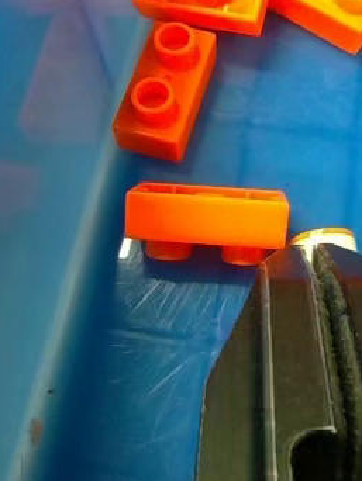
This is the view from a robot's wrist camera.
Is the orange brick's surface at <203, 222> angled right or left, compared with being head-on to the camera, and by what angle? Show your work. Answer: Normal (right, down, forward): [-0.08, 0.13, -0.99]
Result: Left by 2 degrees
